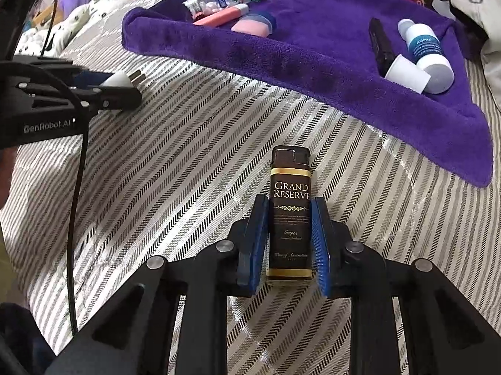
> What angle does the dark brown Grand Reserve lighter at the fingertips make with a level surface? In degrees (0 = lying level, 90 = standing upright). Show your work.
Ends: upper x=290, y=145; lower x=289, y=281
Axis, lower to upper (right, down, forward): x=0.09, y=-0.92, z=0.38
Up: x=-0.11, y=-0.36, z=-0.93
Result: 2 degrees.
